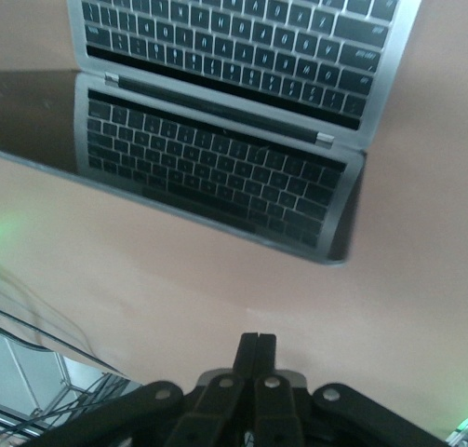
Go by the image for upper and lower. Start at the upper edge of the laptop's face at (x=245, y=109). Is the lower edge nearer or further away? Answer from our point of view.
Further away

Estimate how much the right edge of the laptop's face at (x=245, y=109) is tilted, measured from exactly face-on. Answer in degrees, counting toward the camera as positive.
22

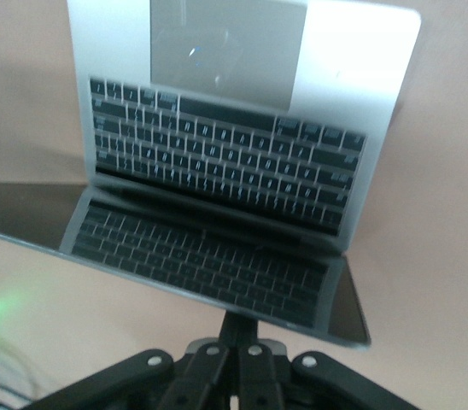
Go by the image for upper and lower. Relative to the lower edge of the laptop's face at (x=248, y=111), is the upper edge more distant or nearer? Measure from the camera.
Nearer

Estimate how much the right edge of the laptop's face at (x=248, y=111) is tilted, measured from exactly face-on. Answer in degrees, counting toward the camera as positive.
19

